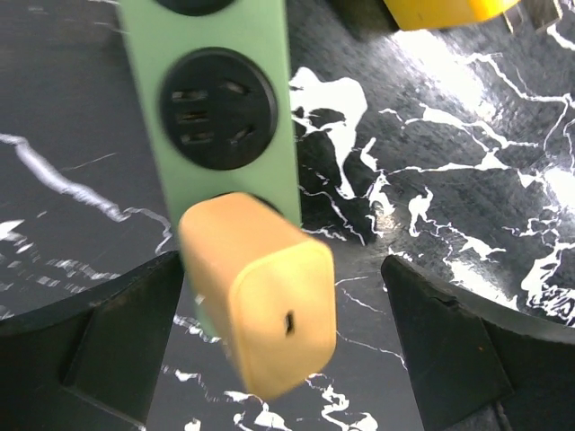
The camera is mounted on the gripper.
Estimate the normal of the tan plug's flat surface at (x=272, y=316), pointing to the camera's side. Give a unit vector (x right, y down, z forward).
x=0.48, y=0.31, z=-0.82
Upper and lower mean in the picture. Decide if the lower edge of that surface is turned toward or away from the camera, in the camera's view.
away from the camera
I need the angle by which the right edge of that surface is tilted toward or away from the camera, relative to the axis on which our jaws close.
away from the camera by 29°
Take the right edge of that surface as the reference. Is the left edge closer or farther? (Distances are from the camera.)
closer
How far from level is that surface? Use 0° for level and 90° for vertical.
27°
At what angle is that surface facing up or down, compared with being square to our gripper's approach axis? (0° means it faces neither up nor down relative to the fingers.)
up by 29°
